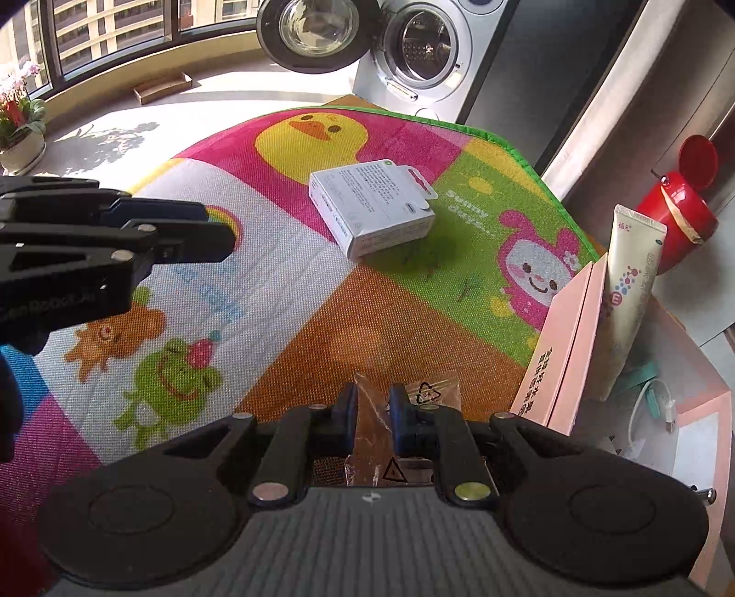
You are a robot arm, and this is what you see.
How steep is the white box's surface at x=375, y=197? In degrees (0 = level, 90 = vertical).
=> 2°
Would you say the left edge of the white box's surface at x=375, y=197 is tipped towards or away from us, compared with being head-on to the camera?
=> towards
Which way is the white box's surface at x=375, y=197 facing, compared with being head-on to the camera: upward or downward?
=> up
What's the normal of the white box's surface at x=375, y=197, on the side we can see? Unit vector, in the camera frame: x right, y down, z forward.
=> x=0.19, y=-0.49, z=-0.85
